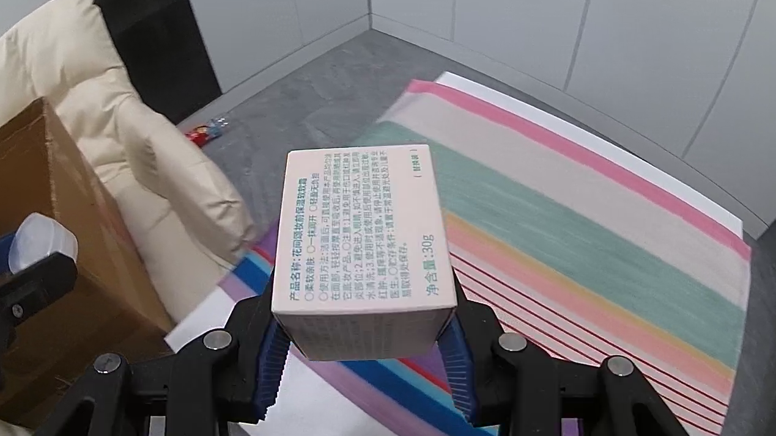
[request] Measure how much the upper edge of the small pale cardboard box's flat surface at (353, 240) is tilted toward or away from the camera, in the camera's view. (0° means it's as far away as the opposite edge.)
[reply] away by 26 degrees
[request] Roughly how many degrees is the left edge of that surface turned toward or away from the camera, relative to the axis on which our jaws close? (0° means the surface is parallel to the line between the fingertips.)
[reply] away by 4 degrees
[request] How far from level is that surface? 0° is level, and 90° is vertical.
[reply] 5 degrees
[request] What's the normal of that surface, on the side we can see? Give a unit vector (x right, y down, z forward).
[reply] [0.00, -0.49, -0.87]
